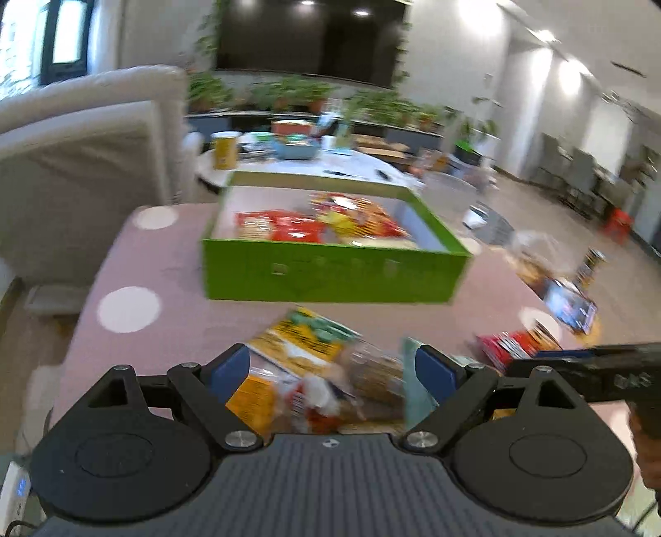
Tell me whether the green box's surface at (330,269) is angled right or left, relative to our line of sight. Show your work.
Normal (right, down, forward): (0.13, 0.56, -0.81)
Result: Right
